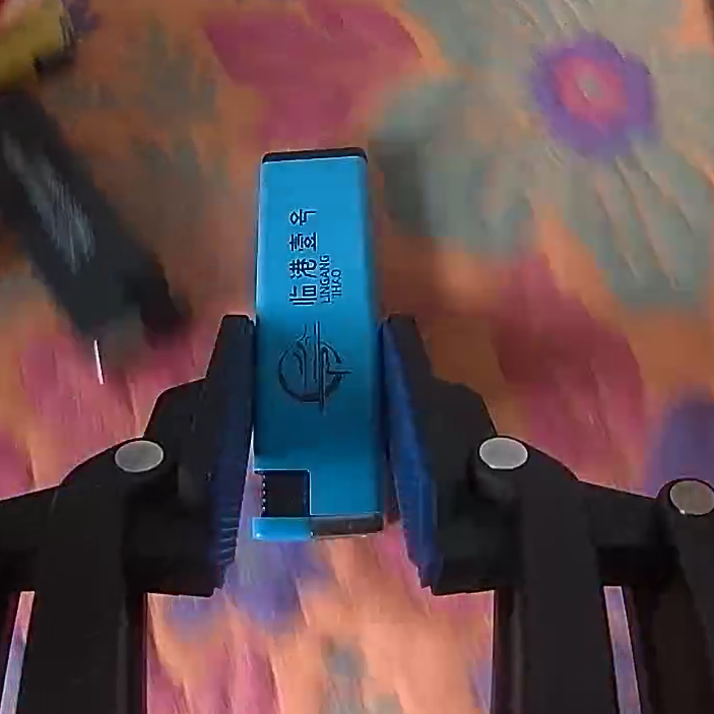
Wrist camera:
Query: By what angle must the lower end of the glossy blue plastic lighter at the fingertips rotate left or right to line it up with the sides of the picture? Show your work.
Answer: Ends: lower (328, 539); upper (309, 150)
Result: Turn it 3° left.
